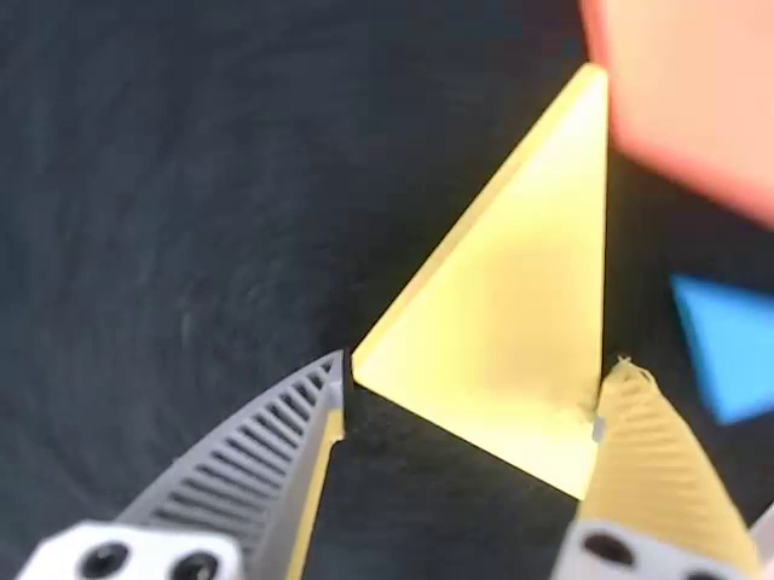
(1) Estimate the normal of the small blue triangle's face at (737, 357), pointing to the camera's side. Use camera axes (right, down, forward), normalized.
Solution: (0.02, 0.48, -0.88)
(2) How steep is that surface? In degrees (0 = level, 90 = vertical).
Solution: 2 degrees
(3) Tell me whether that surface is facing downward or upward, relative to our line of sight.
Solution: downward
